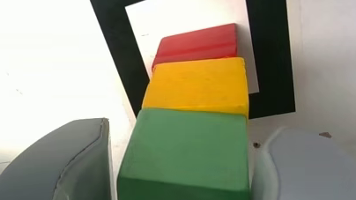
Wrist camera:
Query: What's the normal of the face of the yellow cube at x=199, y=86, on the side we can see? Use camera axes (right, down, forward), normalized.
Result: x=-0.09, y=-0.84, z=-0.53
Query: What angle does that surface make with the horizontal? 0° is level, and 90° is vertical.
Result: 88°
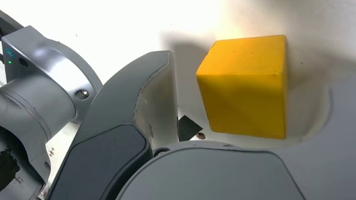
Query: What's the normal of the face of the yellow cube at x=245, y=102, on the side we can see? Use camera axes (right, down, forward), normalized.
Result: x=-0.40, y=0.60, z=-0.69
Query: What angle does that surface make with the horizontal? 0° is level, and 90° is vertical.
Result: 1°
